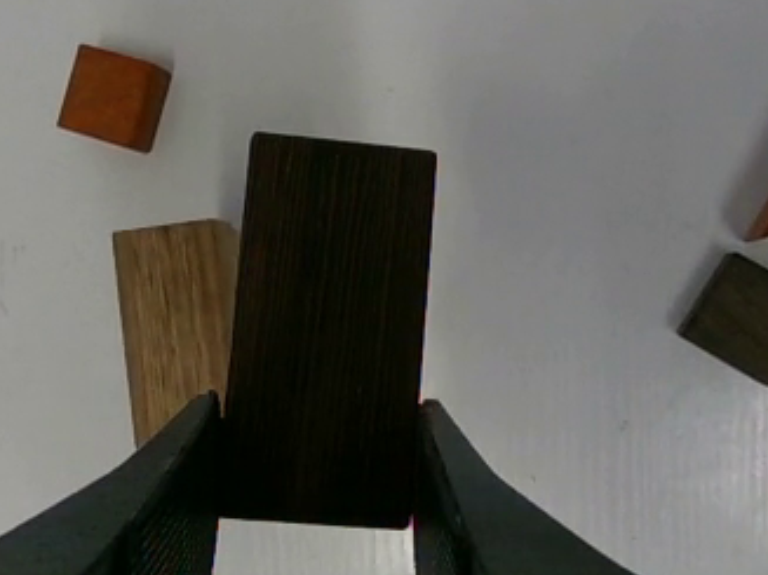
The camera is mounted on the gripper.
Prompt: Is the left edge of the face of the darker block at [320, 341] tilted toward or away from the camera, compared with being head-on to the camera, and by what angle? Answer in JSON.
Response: {"direction": "none", "degrees": 0}

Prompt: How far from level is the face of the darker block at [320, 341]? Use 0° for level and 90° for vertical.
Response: 16°.

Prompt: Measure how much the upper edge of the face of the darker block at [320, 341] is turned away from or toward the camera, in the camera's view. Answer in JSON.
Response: {"direction": "away", "degrees": 5}

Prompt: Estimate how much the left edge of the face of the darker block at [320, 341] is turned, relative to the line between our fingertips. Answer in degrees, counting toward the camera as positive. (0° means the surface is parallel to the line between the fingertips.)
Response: 3

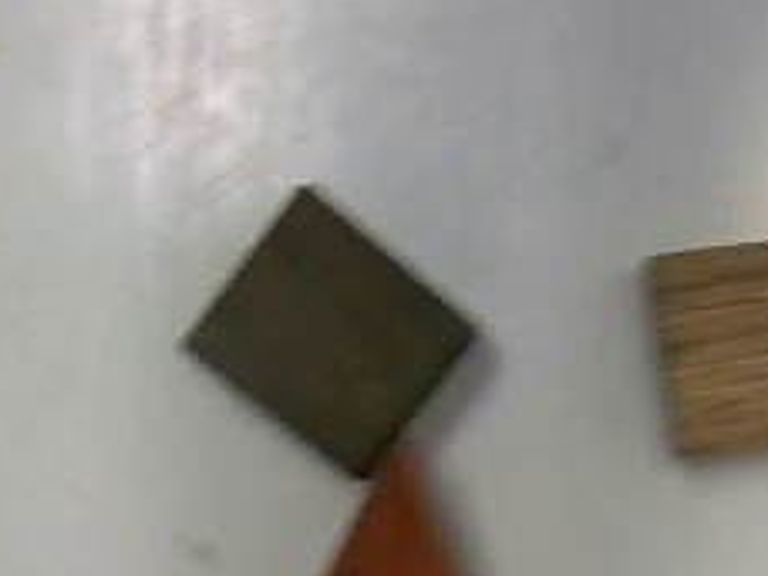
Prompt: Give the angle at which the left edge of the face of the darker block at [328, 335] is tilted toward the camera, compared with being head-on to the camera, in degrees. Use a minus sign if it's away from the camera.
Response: -9

